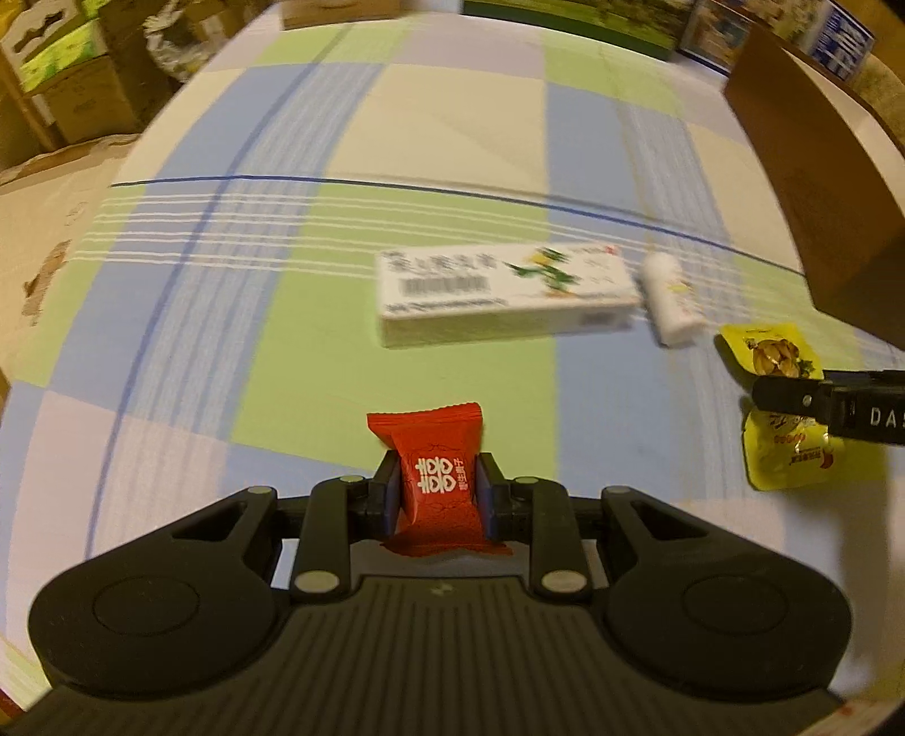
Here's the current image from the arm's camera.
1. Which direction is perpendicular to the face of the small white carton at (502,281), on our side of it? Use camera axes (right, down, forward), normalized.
x=0.08, y=-0.40, z=-0.91
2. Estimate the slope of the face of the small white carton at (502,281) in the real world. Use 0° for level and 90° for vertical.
1 degree
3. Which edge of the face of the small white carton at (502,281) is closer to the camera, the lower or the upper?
the lower edge
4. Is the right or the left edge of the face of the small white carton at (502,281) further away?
the right edge
